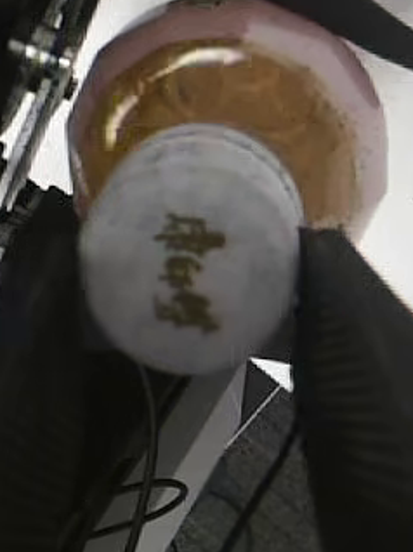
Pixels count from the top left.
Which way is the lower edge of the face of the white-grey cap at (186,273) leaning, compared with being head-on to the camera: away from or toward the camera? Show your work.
Normal (right, down, forward): (-0.09, 0.26, -0.96)
Result: away from the camera

